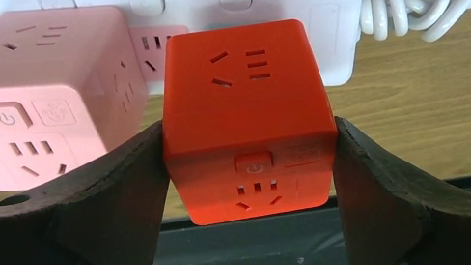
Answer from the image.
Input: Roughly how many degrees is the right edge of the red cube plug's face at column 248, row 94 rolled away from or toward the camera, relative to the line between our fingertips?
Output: toward by 1°
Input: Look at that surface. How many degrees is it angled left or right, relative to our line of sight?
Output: left by 4°
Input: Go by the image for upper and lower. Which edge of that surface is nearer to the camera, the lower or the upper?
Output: lower
